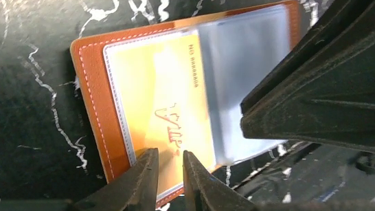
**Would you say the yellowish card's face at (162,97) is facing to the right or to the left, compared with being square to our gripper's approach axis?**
Right.

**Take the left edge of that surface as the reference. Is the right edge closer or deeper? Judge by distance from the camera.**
Deeper.

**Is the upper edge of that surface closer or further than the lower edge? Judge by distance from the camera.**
Closer.

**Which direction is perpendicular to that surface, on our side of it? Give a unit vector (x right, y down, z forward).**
x=0.52, y=0.18, z=-0.84

